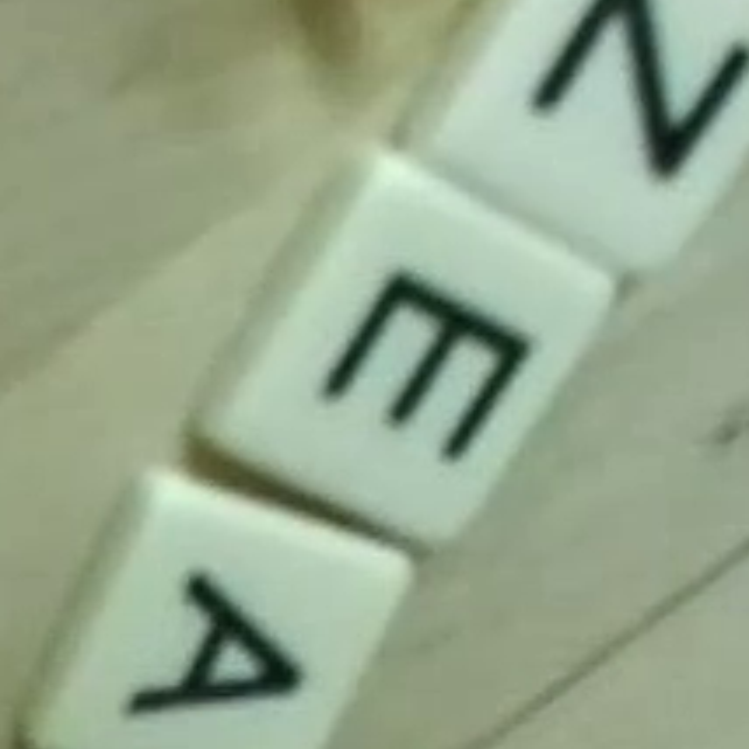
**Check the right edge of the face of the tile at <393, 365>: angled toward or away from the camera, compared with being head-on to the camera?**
Away from the camera

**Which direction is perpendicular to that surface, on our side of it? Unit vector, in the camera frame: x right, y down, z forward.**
[0.44, 0.28, -0.86]

